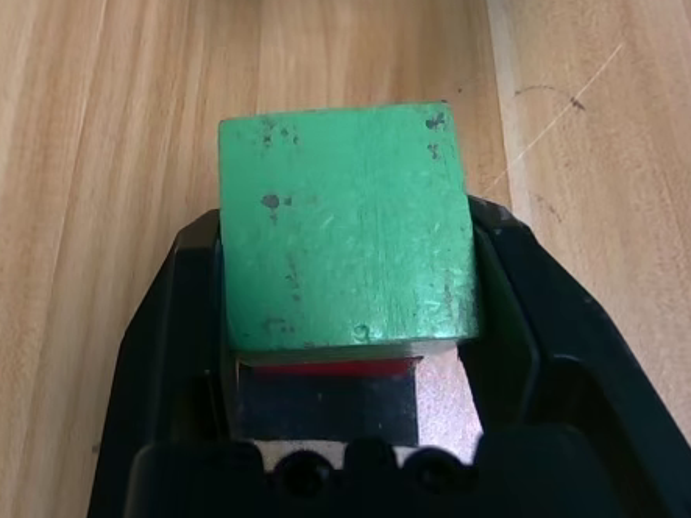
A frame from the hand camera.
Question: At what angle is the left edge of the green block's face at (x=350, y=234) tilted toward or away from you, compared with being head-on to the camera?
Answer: 4° toward me.

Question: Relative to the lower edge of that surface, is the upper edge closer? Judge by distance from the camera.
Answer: No.

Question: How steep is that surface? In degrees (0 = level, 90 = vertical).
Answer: 8°.

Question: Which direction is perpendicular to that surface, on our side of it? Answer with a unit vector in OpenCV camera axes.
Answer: x=0.06, y=-0.18, z=-0.98

